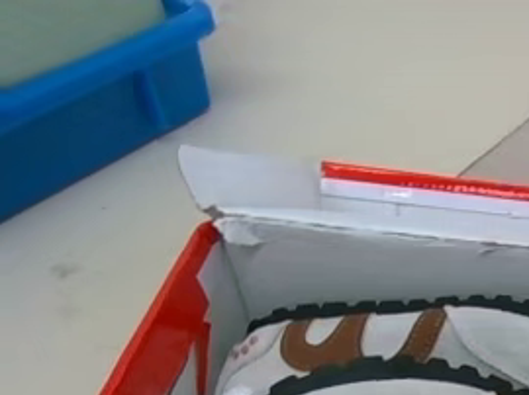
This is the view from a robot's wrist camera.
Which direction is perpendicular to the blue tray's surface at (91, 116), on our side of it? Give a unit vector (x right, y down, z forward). x=0.73, y=0.36, z=-0.57
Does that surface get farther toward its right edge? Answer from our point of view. Yes
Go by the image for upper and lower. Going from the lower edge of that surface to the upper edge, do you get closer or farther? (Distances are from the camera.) Closer
